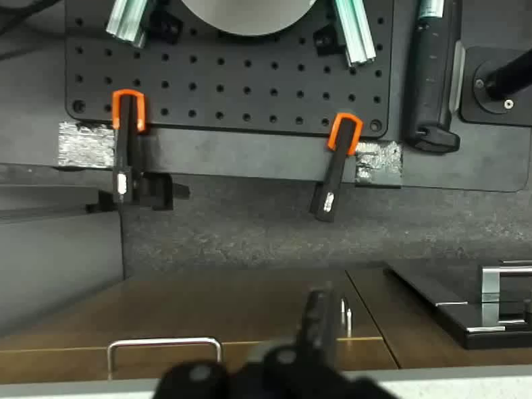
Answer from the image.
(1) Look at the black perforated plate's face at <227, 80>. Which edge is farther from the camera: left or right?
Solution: left
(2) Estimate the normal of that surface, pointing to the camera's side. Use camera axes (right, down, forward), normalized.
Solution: [-0.09, -0.01, -1.00]
